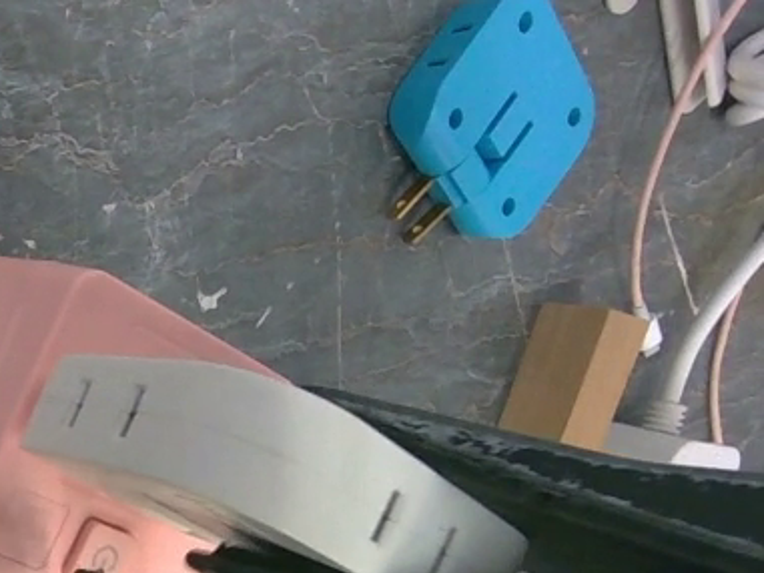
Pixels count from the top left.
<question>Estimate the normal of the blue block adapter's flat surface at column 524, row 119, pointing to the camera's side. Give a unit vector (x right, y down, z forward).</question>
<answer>(0.74, 0.14, -0.66)</answer>
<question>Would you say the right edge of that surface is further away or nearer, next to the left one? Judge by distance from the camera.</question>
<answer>Further away</answer>
